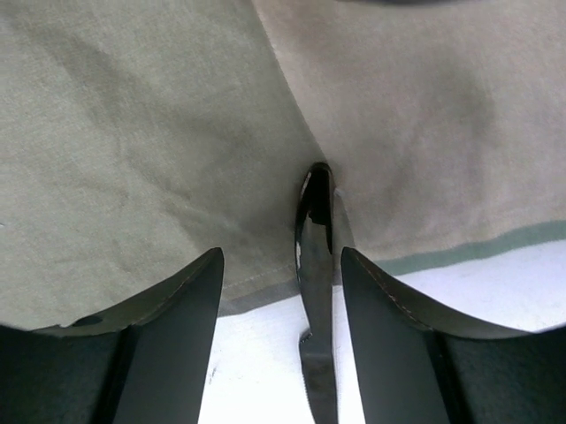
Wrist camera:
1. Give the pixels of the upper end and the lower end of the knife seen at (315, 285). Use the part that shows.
(312, 163) and (319, 423)
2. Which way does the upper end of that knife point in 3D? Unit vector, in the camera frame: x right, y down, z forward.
(-0.07, -0.86, -0.50)
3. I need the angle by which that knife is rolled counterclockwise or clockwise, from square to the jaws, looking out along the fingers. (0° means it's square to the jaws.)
Counterclockwise by 4 degrees
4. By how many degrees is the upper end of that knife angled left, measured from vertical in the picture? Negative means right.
2
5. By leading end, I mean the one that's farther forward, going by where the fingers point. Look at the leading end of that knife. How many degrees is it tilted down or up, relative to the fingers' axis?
Up by 70 degrees
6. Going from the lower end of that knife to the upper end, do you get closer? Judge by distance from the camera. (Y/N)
Y
